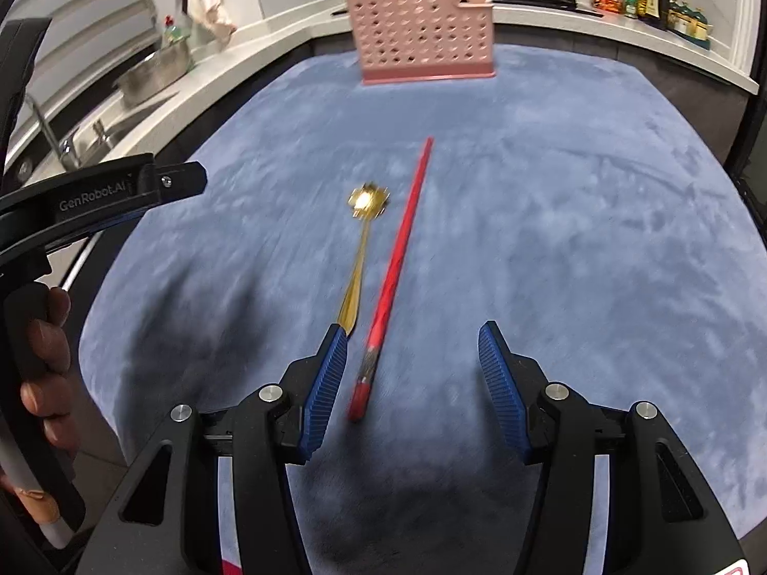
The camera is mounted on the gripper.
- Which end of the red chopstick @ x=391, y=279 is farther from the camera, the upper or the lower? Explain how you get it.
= Ends: lower x=354, y=422; upper x=430, y=137
Axis, upper to lower (right, down, forward): x=-0.23, y=0.84, z=-0.49
Result: upper
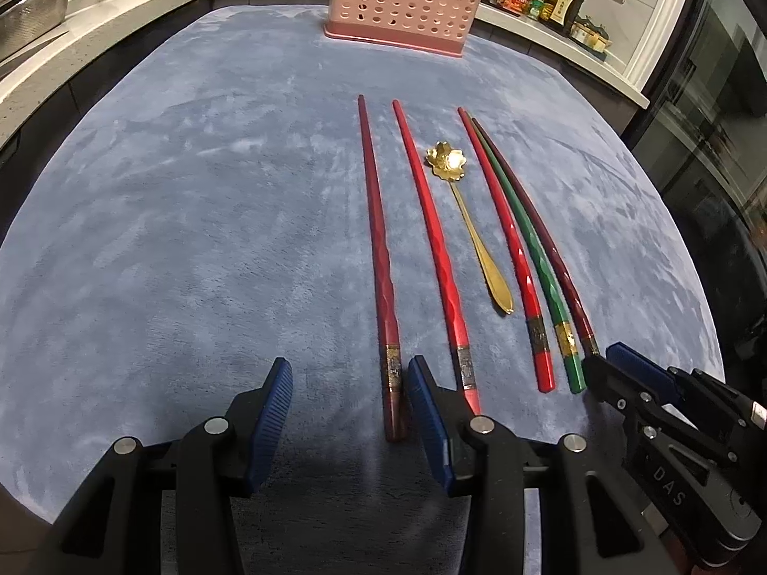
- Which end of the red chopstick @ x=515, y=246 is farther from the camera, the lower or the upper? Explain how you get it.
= Ends: lower x=547, y=392; upper x=459, y=107
Axis, upper to lower (right, down, forward): x=0.04, y=0.88, z=-0.47
Result: upper
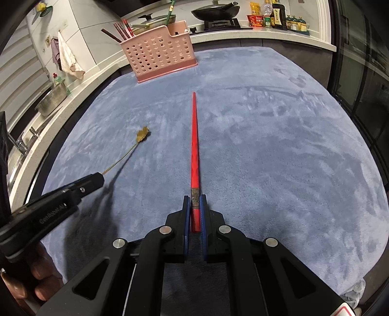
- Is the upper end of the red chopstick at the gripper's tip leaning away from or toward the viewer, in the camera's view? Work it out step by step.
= Ends: upper x=194, y=92; lower x=195, y=232
Axis, lower to upper (right, down, forward): x=0.00, y=-0.74, z=0.67
Result: away
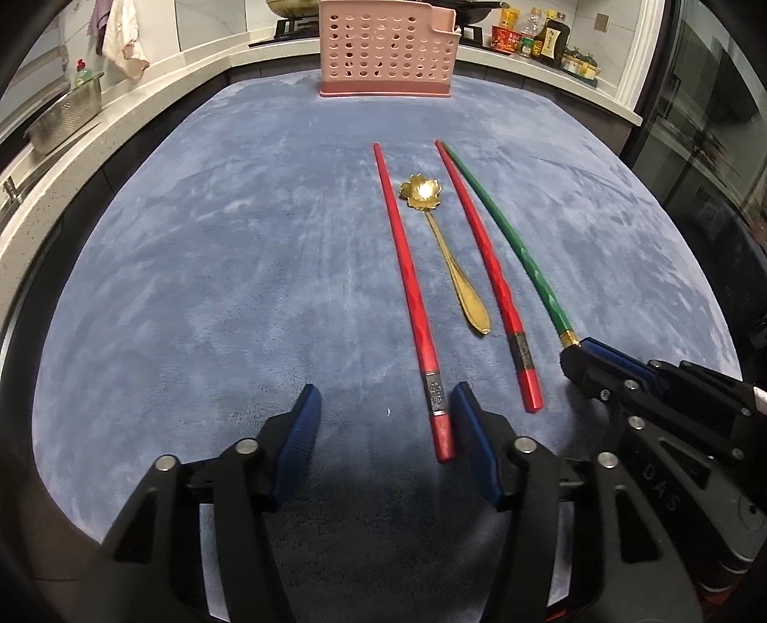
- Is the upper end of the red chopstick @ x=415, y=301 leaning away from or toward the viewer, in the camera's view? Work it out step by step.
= Ends: upper x=375, y=143; lower x=448, y=461
Axis, lower to upper (right, down, forward): x=-0.14, y=-0.85, z=0.50
Result: away
